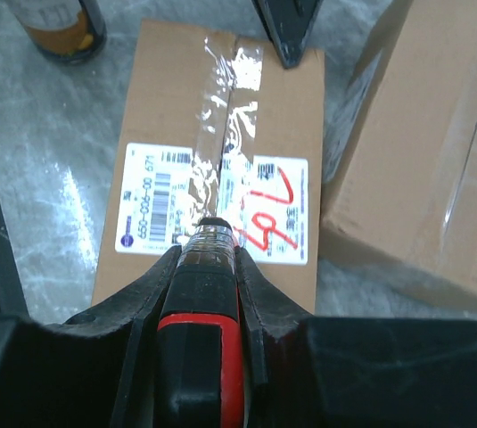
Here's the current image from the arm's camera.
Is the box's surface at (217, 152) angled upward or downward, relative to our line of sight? up
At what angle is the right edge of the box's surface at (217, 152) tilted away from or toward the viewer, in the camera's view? 6 degrees away
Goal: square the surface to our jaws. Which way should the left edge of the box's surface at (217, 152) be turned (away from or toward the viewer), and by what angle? turn it 7 degrees away from the viewer
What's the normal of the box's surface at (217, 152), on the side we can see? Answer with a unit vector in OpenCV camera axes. (0.16, -0.20, -0.97)
